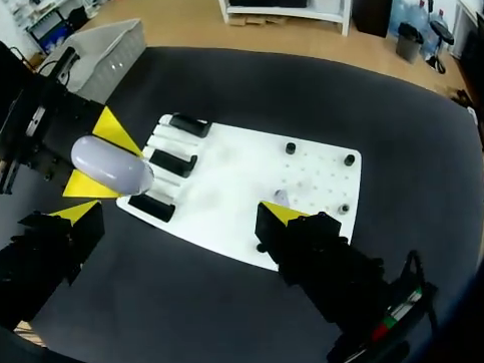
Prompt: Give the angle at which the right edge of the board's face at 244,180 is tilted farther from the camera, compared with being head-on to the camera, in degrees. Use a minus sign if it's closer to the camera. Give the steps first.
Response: Normal (right, down, forward): (-0.08, -0.34, -0.94)
Result: -4

